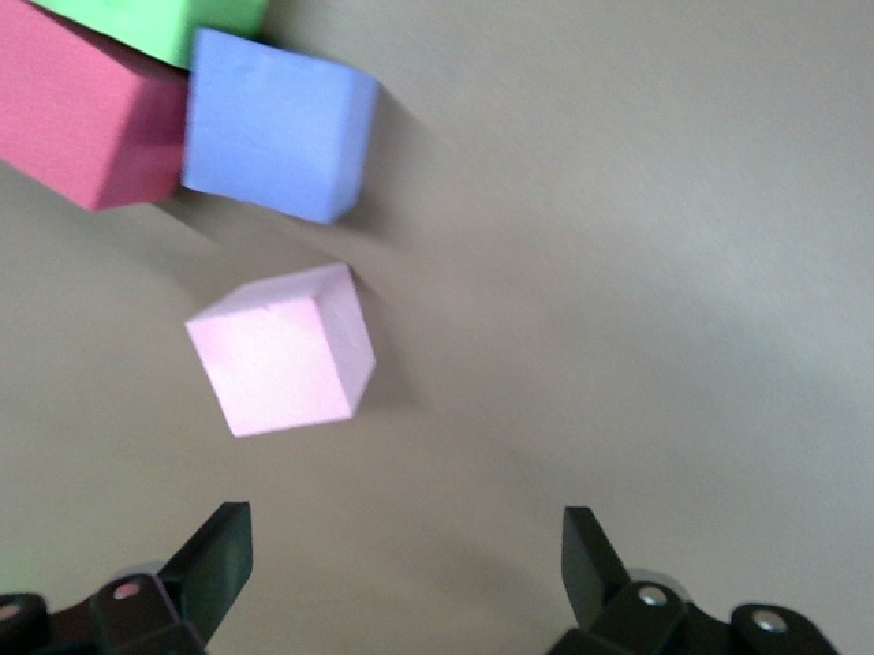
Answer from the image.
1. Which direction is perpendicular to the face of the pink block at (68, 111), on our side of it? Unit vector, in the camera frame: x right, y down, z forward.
x=-0.06, y=0.35, z=-0.93
